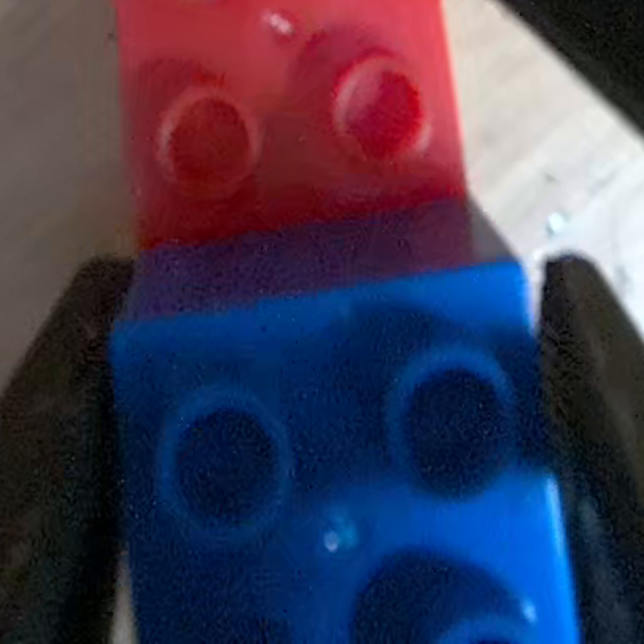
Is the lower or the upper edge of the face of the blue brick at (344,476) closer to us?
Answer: Upper.
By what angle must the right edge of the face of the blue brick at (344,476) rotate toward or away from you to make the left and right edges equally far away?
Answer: Turn it 5 deg toward me.
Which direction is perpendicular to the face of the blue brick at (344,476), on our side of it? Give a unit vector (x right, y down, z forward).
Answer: x=0.07, y=0.33, z=-0.94
